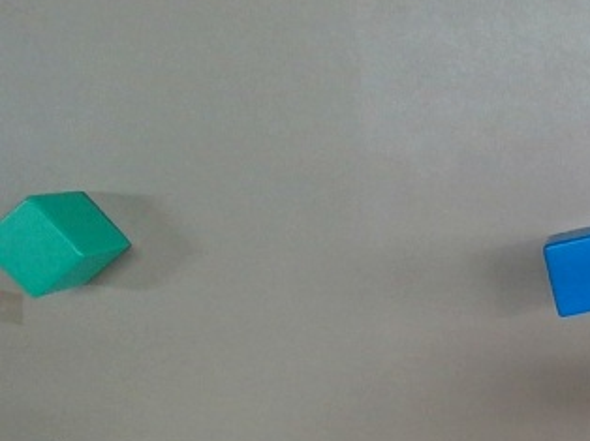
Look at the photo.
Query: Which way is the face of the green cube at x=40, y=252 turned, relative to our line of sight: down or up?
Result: down
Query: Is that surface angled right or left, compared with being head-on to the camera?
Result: left
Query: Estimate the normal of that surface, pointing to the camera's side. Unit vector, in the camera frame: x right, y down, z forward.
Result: [-0.38, 0.15, -0.91]
